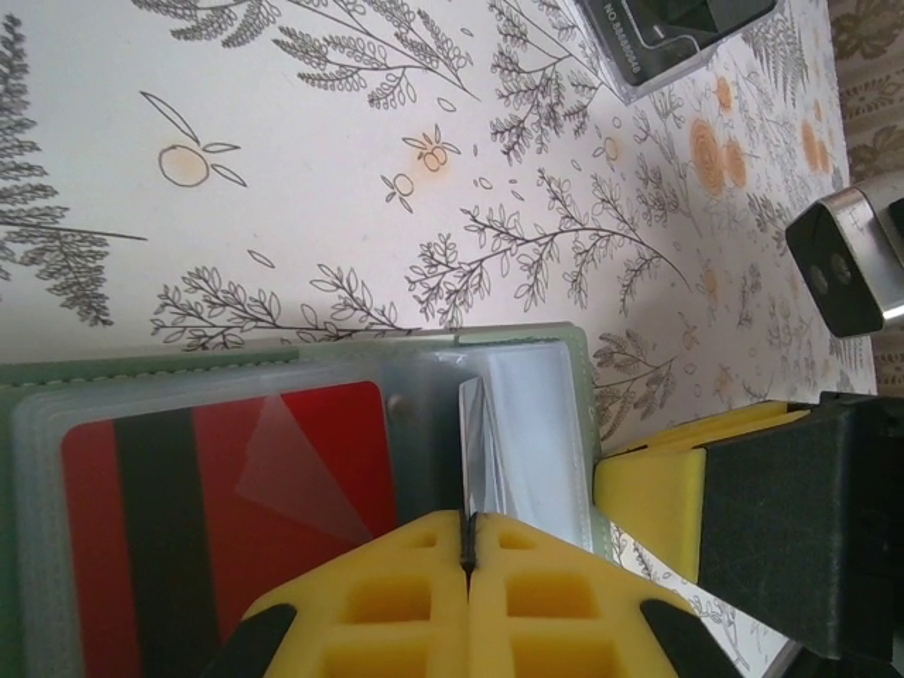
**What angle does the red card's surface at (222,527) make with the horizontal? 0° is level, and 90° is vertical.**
2°.

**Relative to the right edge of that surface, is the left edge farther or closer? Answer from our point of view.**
Closer.

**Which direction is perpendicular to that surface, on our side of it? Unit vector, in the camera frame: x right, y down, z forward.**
(0.69, -0.08, -0.72)

